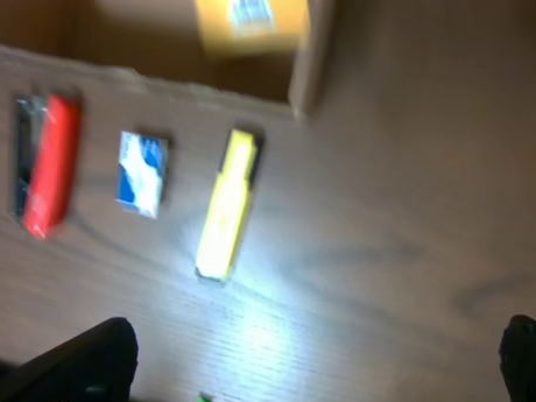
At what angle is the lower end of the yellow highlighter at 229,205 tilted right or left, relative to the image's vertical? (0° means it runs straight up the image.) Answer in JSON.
{"direction": "left", "degrees": 16}

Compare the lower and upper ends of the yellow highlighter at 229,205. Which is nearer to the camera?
the upper end

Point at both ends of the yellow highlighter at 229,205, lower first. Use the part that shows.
208,278 and 249,133

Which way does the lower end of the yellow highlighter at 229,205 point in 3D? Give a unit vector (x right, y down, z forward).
[-0.28, 0.94, 0.20]

